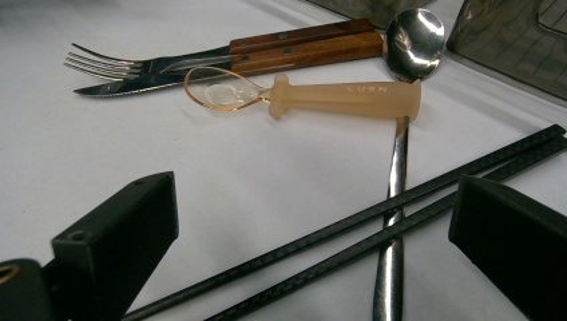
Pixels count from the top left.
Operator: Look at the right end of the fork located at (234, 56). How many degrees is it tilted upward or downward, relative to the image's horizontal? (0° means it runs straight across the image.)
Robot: 7° up.
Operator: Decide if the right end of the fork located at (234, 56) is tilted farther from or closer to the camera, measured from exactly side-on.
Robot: Closer.
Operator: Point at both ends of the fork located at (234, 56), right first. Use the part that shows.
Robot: (381, 37) and (69, 77)
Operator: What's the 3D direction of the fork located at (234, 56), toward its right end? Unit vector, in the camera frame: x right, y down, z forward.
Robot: x=0.99, y=-0.08, z=-0.12
